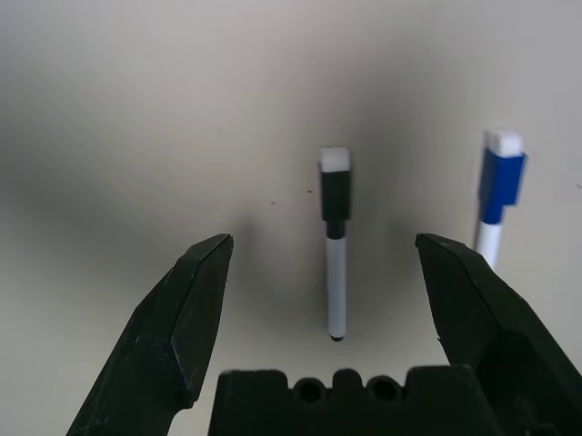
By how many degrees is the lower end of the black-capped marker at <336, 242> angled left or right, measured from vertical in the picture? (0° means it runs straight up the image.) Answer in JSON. {"direction": "none", "degrees": 0}
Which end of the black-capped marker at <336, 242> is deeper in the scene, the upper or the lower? Lower.
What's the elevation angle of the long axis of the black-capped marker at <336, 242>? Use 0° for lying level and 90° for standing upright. 5 degrees.
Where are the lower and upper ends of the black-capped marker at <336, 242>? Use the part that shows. <336, 340> and <335, 147>
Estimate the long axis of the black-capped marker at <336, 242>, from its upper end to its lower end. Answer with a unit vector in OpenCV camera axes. [0.08, 0.82, 0.57]
